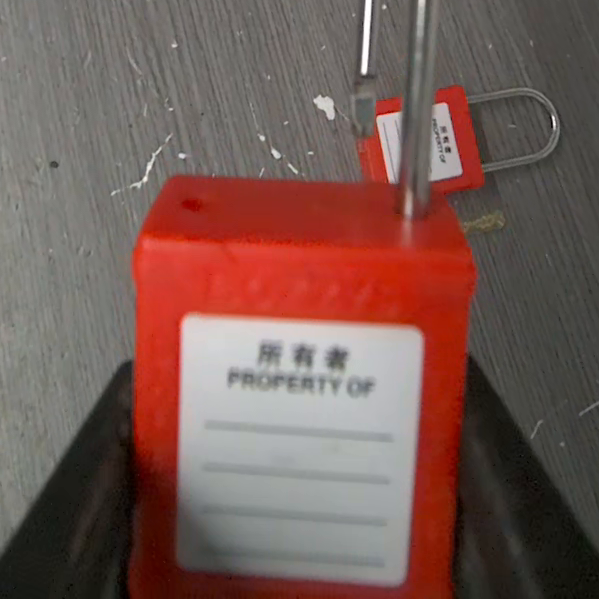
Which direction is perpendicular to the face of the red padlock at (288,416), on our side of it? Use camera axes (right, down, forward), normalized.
x=-0.01, y=0.48, z=-0.88

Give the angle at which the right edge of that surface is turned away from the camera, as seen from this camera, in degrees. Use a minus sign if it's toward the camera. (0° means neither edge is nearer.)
-2

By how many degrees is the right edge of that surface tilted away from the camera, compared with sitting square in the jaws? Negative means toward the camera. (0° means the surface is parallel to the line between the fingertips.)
-1

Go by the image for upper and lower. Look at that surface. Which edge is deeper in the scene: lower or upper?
lower

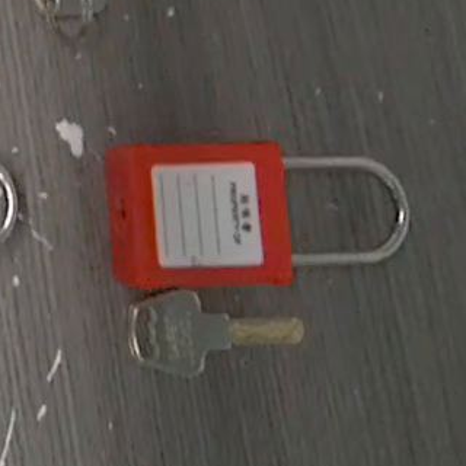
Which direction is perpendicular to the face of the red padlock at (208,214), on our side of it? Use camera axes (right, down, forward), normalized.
x=0.44, y=0.02, z=-0.90

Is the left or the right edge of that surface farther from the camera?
right

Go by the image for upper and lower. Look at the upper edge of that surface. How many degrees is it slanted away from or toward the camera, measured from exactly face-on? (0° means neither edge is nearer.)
0°

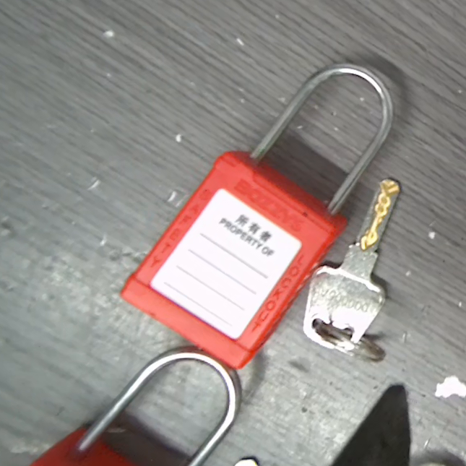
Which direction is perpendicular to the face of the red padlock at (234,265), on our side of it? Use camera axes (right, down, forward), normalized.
x=-0.32, y=0.13, z=-0.94

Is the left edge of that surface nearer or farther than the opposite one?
farther

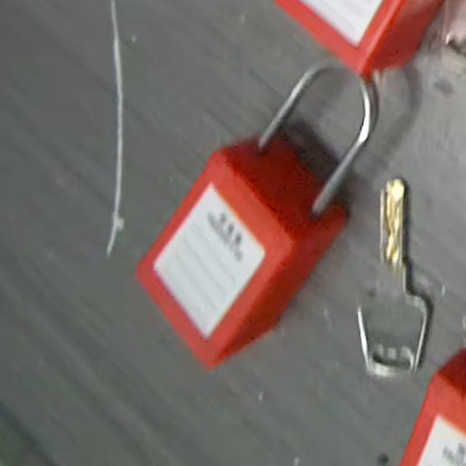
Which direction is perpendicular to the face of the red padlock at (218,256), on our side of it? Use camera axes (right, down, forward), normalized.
x=-0.73, y=0.25, z=-0.63

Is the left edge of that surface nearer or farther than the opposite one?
farther

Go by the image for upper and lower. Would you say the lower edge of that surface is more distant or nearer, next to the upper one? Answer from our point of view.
more distant

